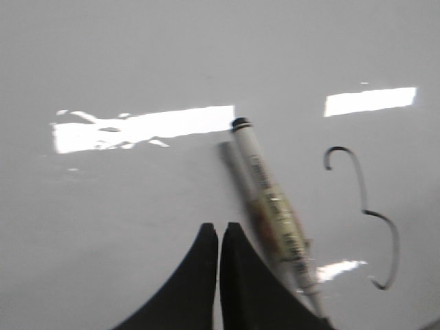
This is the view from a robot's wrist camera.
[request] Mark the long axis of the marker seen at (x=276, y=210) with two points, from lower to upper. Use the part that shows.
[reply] (x=323, y=318) and (x=237, y=118)
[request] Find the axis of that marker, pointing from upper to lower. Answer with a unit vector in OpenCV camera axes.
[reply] (0.35, 0.90, -0.25)
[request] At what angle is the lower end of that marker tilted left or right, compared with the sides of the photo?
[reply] Right by 23°
